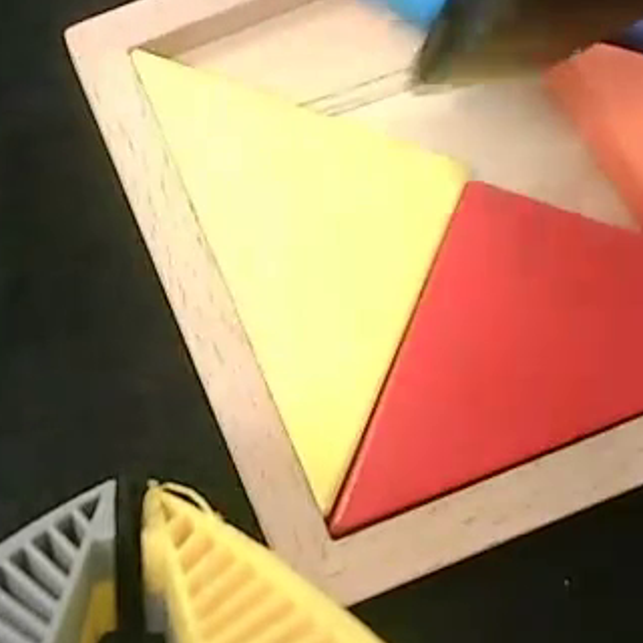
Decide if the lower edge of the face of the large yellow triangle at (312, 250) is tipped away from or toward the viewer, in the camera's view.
Toward
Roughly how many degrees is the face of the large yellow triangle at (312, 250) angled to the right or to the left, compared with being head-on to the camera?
Right by 4 degrees
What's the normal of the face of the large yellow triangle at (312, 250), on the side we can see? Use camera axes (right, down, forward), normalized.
(0.08, -0.33, -0.94)
